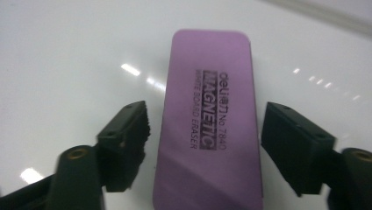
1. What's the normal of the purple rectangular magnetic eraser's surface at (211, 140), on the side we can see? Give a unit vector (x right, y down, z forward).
[-0.03, -0.37, -0.93]
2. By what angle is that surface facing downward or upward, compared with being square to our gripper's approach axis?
Up by 40 degrees.
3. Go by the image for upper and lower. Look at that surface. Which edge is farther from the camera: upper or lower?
Upper.
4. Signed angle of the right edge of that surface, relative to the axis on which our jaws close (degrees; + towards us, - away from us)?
2
